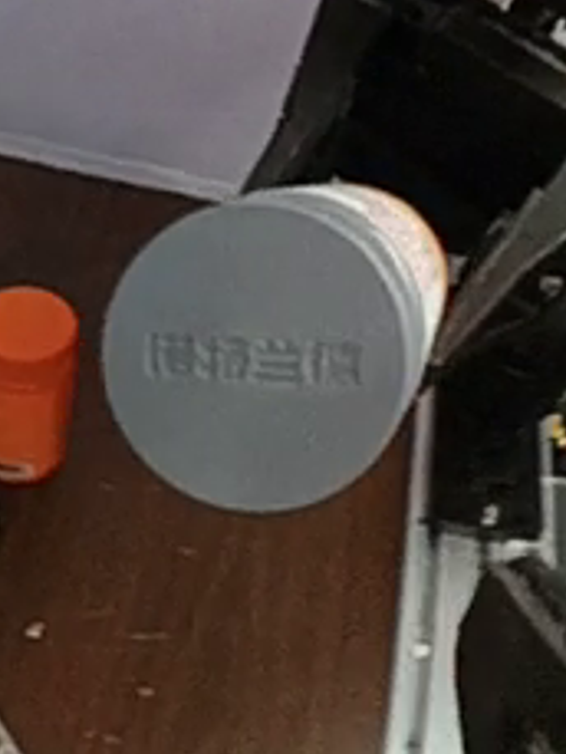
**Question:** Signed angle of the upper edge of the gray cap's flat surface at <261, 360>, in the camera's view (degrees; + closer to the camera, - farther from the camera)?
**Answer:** 13

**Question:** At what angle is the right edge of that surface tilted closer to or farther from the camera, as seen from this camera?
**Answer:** 15° closer.

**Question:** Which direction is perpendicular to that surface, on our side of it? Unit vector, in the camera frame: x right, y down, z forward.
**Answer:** (-0.23, 0.24, -0.94)

